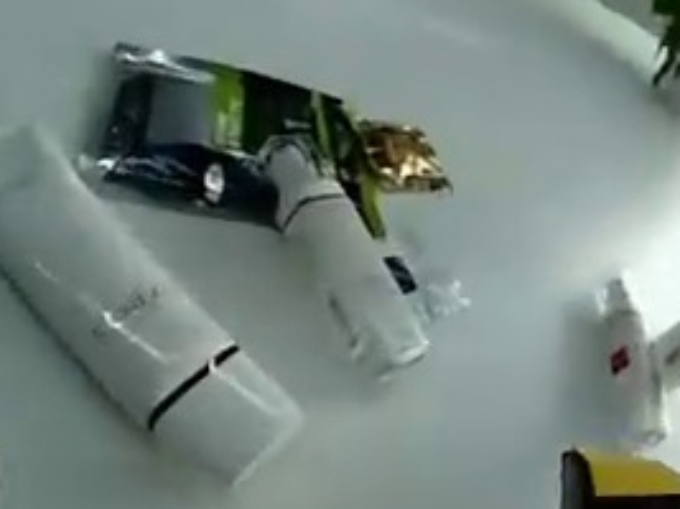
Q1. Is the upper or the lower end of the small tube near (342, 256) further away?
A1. upper

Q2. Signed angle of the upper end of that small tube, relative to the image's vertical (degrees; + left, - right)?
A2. 30

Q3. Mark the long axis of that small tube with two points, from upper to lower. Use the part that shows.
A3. (276, 146) and (406, 366)

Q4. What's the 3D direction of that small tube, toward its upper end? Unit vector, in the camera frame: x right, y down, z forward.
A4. x=-0.47, y=-0.81, z=0.35

